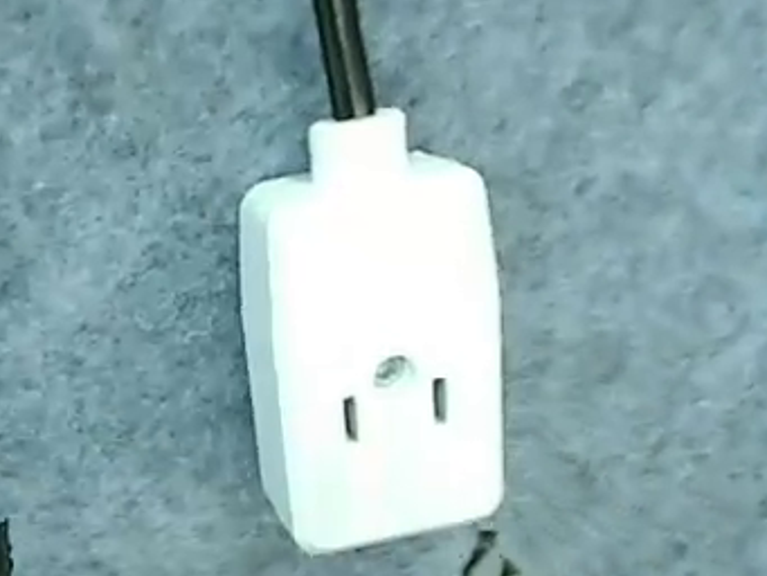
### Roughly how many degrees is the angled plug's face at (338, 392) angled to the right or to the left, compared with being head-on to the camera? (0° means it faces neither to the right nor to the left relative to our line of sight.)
To the right by 17°.

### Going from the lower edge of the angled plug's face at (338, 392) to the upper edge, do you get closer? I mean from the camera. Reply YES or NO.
YES

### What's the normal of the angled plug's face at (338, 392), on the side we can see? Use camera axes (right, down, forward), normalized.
[0.31, 0.32, -0.89]

